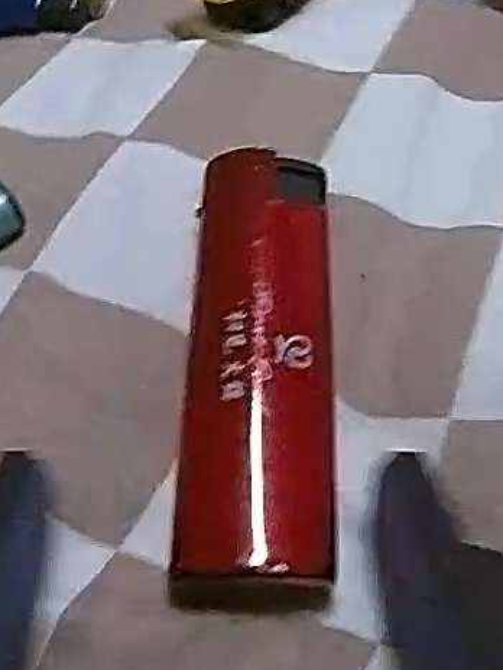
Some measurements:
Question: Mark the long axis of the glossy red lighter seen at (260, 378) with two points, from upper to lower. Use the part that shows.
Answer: (263, 149) and (255, 605)

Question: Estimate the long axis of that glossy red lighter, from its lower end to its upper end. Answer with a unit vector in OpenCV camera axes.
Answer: (0.02, -0.80, 0.61)

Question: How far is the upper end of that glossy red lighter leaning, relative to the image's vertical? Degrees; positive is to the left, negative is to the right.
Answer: -1

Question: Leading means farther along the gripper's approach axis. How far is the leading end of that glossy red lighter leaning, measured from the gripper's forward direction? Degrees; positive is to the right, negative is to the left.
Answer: 3

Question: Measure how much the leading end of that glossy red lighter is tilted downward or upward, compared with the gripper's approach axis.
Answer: up by 33 deg

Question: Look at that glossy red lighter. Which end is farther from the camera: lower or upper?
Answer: upper

